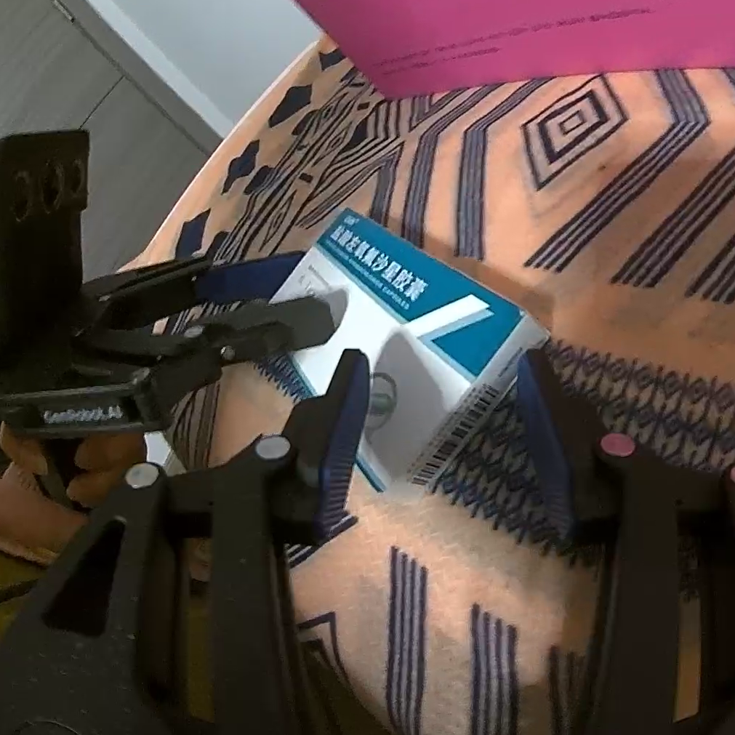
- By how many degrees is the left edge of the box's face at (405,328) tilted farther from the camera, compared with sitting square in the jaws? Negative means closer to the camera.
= 32
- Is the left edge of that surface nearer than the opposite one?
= No
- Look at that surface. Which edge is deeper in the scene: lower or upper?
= Upper
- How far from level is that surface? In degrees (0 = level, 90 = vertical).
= 2 degrees
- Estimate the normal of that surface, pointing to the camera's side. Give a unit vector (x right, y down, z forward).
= [-0.63, -0.35, -0.69]
